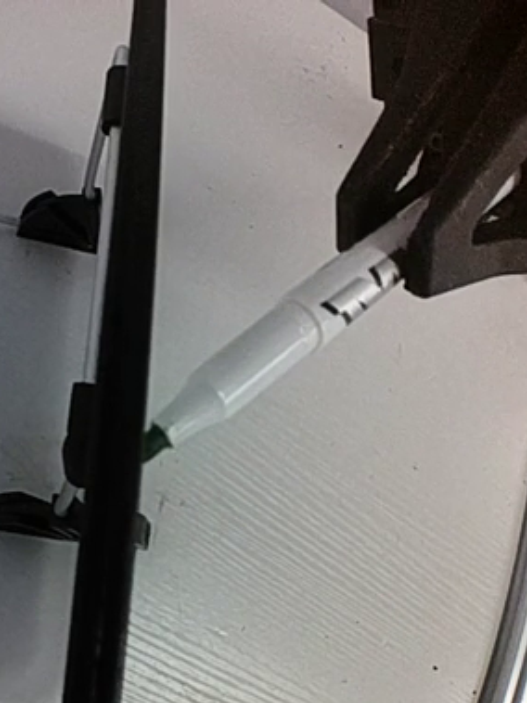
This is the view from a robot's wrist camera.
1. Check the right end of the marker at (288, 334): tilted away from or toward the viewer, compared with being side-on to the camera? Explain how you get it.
Ends: right (436, 214); left (138, 452)
Axis, left to right (right, down, forward): x=0.67, y=-0.53, z=0.52
Result: Away from the viewer.
